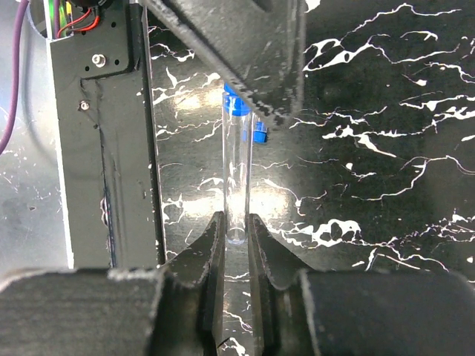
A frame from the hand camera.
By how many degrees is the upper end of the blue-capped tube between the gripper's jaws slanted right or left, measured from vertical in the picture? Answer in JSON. {"direction": "right", "degrees": 1}
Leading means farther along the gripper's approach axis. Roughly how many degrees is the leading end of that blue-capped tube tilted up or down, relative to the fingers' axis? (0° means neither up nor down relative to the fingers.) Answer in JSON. {"direction": "up", "degrees": 69}
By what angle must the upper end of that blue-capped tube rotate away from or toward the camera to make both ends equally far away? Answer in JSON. {"turn": "away", "degrees": 28}
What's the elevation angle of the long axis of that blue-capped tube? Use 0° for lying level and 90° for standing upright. 24 deg
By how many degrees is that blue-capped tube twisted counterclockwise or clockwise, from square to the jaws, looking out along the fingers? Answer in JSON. {"direction": "clockwise", "degrees": 2}
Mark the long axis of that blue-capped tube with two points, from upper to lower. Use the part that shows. (239, 84) and (236, 244)
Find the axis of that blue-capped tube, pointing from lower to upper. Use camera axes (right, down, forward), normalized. (0.01, -0.88, -0.48)
